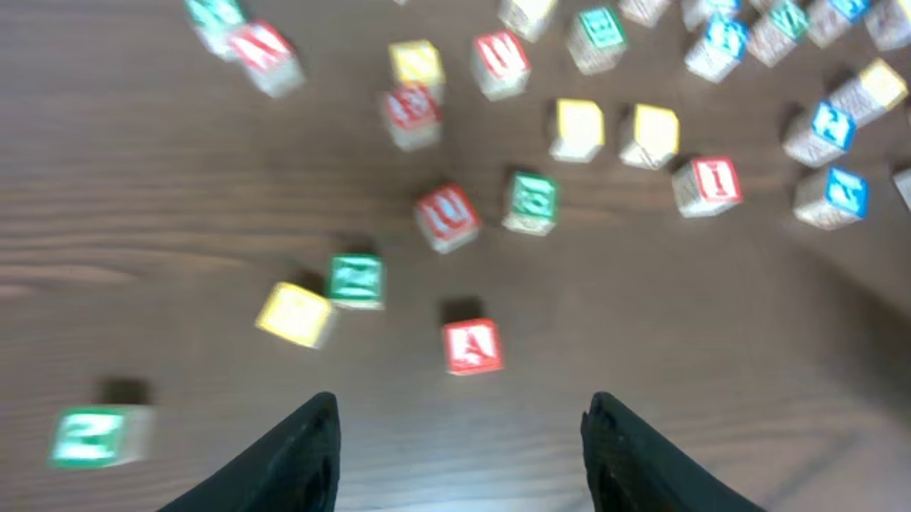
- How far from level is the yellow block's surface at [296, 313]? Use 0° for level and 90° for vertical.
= 2 degrees.
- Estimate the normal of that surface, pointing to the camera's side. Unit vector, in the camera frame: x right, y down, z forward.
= [0.11, -0.22, -0.97]
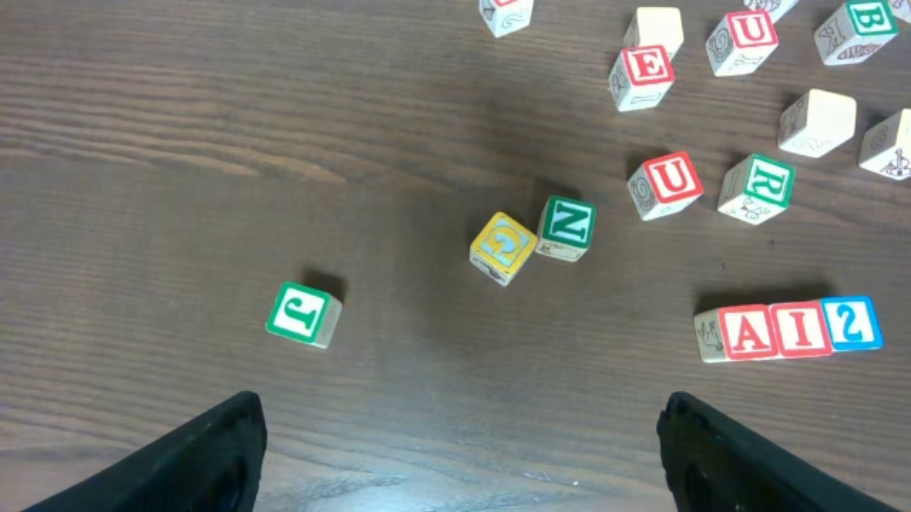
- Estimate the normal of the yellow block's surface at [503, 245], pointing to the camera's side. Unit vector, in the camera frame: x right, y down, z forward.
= [0.00, -0.26, -0.97]
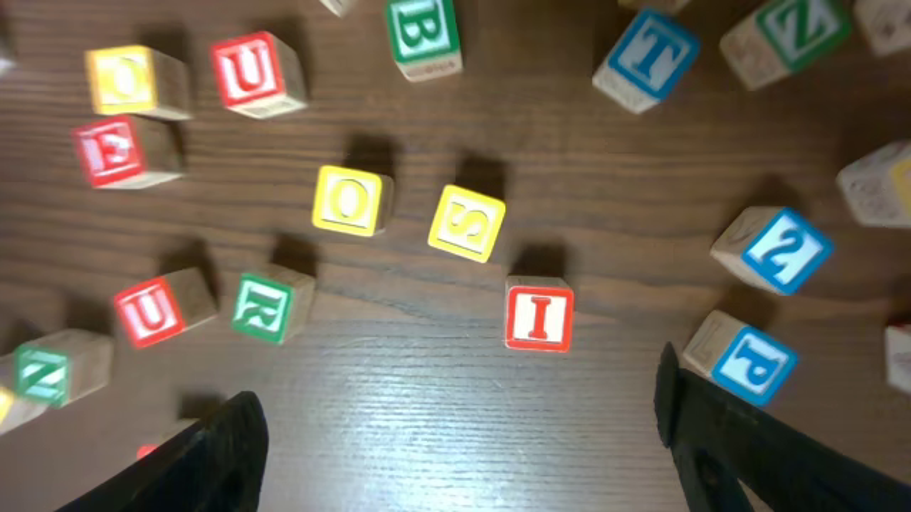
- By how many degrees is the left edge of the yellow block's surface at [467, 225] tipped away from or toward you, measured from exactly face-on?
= Away by 3 degrees.
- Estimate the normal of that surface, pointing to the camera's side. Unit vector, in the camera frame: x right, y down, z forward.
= [-0.08, 0.14, -0.99]
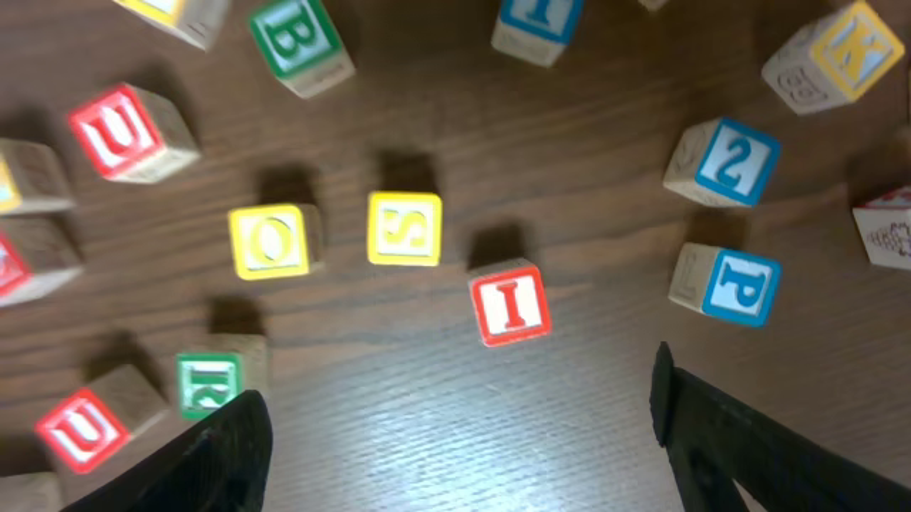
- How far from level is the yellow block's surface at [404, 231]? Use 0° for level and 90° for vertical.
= 3 degrees.
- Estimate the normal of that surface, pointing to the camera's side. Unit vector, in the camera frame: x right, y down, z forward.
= [0.03, 0.15, -0.99]
